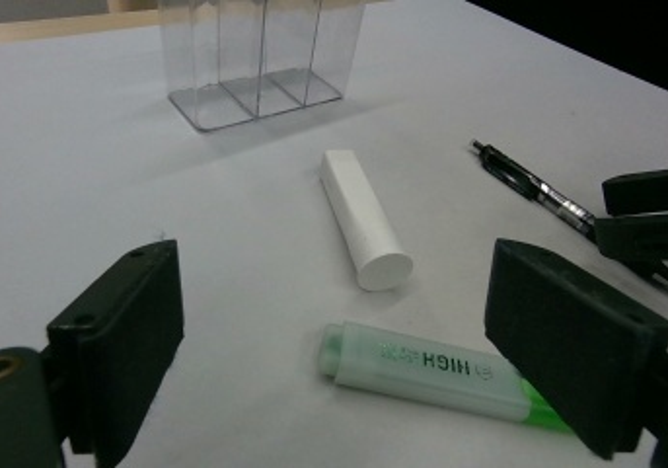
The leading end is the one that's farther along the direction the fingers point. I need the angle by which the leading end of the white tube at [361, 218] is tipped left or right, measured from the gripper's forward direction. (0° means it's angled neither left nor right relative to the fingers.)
left by 12°
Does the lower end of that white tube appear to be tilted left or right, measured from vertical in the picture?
right
